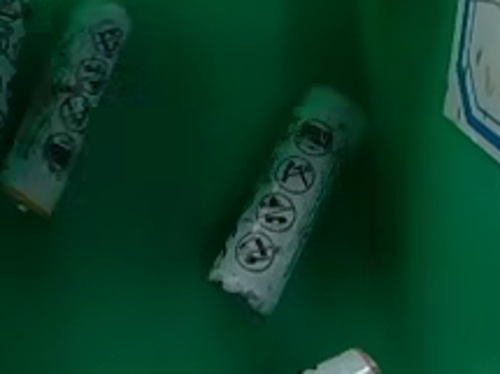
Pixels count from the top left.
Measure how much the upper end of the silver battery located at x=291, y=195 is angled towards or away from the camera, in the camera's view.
14° away from the camera
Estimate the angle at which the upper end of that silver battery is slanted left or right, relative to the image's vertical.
27° right
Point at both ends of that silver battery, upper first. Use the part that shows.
x=342, y=95 and x=238, y=298
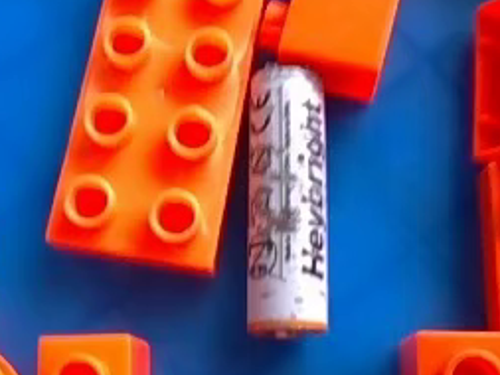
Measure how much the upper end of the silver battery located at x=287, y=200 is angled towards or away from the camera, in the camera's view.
17° away from the camera
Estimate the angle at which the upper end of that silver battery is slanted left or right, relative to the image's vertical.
1° right
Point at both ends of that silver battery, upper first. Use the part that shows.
x=290, y=66 and x=284, y=336
